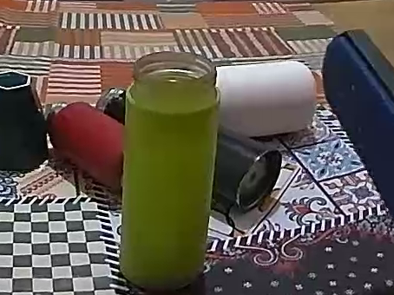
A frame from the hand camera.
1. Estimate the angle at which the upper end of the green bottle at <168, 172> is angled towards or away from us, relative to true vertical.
2 degrees away
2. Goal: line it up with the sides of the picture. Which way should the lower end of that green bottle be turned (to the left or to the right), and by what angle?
turn it 5 degrees right
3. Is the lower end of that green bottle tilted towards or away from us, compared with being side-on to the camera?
away
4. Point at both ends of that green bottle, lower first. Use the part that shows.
<156, 289> and <177, 52>
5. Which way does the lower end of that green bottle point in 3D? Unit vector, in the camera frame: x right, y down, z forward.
x=-0.07, y=0.88, z=0.47
